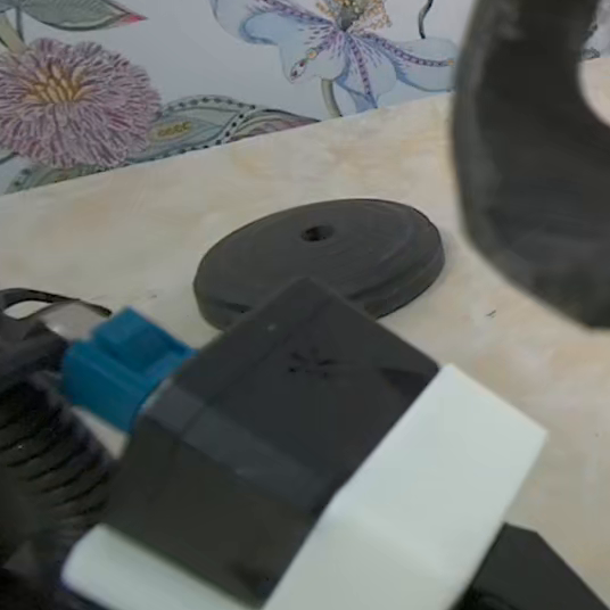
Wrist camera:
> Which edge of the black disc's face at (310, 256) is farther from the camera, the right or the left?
the left edge
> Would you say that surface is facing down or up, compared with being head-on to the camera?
up
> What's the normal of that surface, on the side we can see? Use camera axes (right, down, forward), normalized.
[-0.26, -0.83, -0.50]
